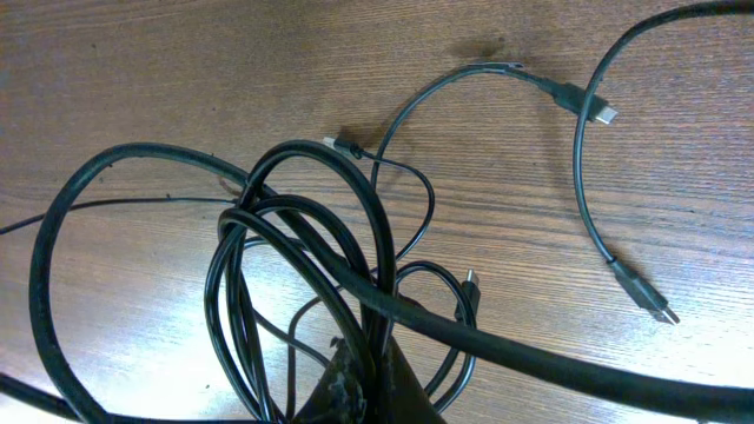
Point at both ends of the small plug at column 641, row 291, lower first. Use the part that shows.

column 674, row 324 and column 611, row 261

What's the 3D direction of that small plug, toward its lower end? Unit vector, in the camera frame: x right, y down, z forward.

[0.68, 0.73, -0.10]

